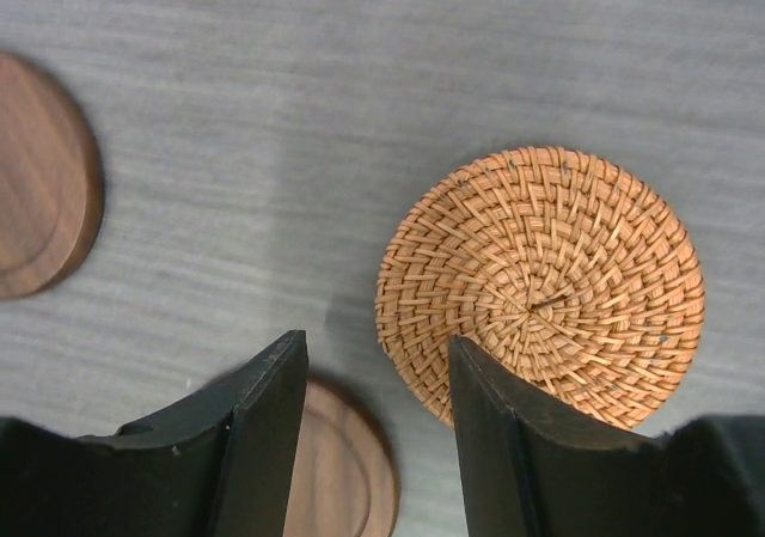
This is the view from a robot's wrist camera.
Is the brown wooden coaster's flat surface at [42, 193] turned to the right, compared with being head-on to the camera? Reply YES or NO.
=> NO
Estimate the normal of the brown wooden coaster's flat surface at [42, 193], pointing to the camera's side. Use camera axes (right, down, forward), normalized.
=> (-0.18, 0.11, -0.98)
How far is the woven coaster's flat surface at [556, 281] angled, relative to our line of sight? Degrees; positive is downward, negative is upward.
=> 10
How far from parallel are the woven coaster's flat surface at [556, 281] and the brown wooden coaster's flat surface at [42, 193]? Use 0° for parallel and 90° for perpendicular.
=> 1 deg
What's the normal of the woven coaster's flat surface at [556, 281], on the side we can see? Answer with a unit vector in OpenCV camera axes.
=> (-0.18, 0.14, -0.97)
